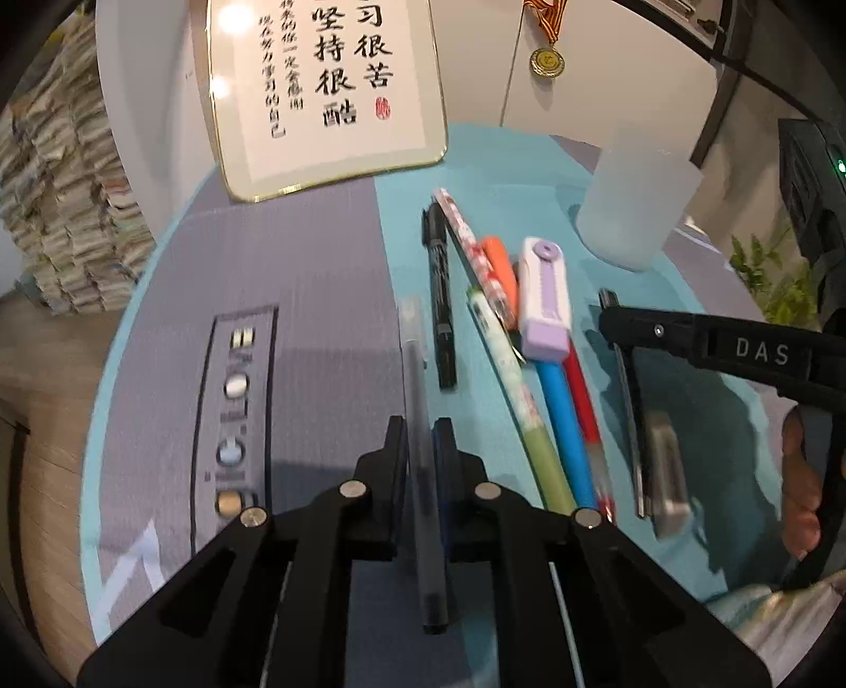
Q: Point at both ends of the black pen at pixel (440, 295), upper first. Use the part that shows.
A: (432, 202) and (447, 388)
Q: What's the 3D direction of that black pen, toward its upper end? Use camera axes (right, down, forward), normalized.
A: (-0.03, -0.85, 0.53)
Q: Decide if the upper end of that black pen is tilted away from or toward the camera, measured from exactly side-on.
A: away from the camera
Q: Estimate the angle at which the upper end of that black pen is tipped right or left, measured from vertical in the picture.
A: left by 5 degrees
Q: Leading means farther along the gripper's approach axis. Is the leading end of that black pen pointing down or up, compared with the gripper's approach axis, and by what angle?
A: up by 43 degrees
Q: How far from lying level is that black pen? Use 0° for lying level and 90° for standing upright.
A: 2 degrees
